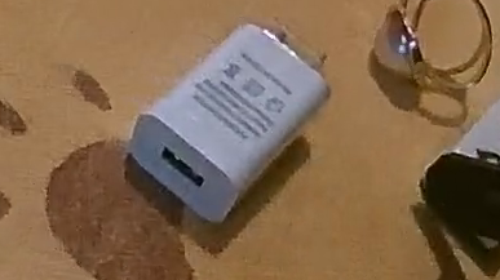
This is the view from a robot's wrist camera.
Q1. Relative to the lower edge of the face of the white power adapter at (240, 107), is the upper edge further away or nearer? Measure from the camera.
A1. further away

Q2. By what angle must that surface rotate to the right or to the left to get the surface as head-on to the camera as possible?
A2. turn it to the left by 21°

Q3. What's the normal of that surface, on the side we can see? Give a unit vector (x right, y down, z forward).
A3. (0.32, -0.51, -0.80)

